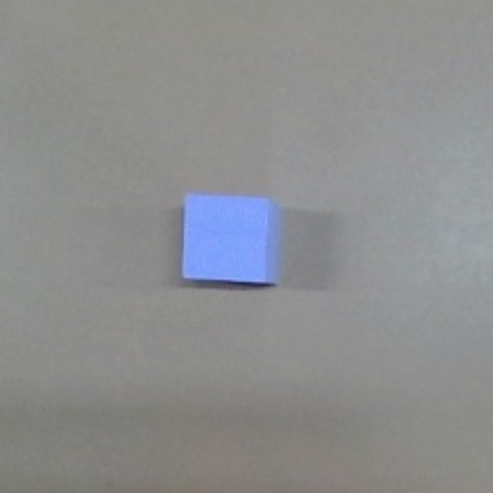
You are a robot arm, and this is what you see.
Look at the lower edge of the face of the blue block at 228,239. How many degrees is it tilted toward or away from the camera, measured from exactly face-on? Toward by 4°
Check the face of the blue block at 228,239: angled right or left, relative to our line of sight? Left
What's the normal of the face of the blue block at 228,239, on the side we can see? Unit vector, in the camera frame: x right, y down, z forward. (-0.19, -0.07, -0.98)
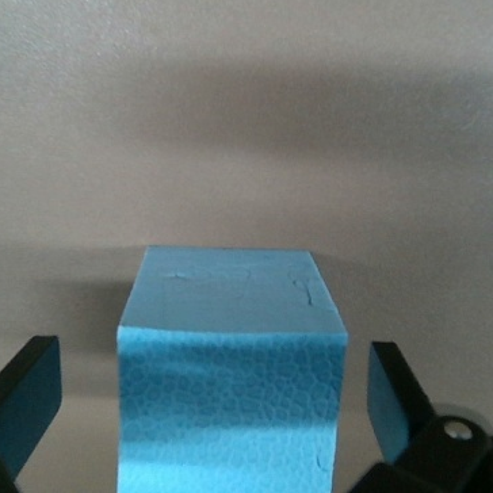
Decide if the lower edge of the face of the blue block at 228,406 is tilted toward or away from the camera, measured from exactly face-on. Away
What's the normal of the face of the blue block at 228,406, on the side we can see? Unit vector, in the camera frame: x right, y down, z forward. (0.07, 0.30, -0.95)
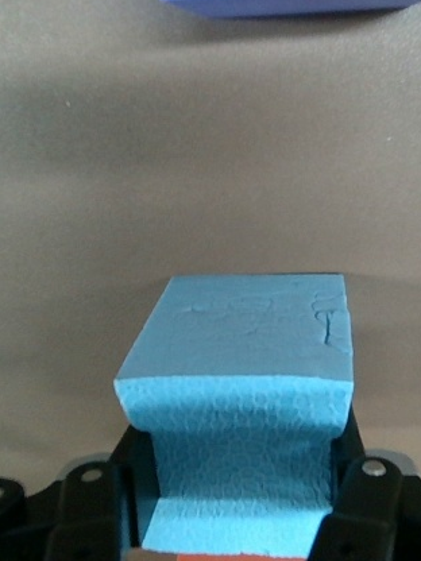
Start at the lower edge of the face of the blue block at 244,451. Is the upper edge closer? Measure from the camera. Yes
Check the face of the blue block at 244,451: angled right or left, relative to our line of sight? Left
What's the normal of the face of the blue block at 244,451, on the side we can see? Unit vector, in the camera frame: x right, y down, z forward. (-0.17, 0.44, -0.88)
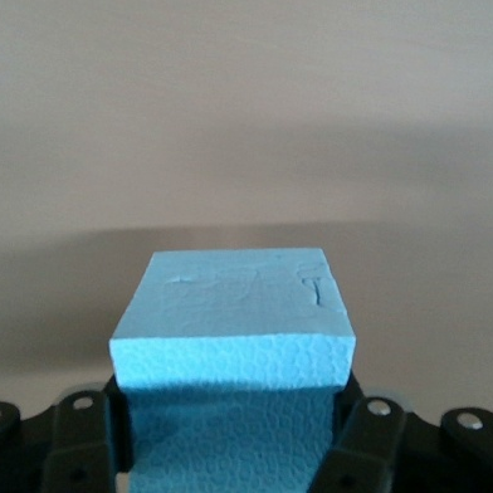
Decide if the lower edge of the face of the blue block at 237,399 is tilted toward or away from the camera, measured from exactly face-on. Away
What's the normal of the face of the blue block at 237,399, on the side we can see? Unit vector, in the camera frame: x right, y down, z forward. (0.03, 0.40, -0.92)
